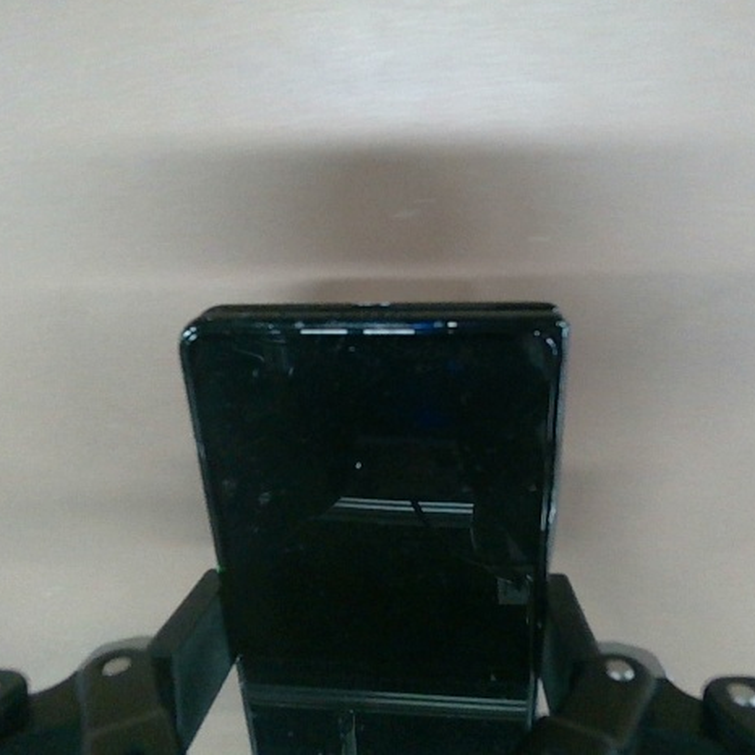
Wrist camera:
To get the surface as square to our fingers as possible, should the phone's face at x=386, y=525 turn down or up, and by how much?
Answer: turn it up by 13 degrees
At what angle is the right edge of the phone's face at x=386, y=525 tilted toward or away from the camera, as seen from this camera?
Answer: toward by 7 degrees
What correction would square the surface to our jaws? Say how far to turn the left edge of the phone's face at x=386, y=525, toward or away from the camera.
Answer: turn it toward the camera by 3 degrees
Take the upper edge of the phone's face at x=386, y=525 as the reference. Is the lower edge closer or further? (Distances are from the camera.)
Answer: further
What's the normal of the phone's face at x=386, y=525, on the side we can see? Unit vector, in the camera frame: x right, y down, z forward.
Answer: (-0.13, 0.36, -0.93)
